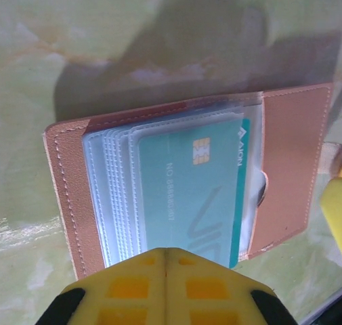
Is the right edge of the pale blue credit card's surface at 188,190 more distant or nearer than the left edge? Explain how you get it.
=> Normal (right, down, forward): (0.51, 0.31, -0.80)
Result: more distant
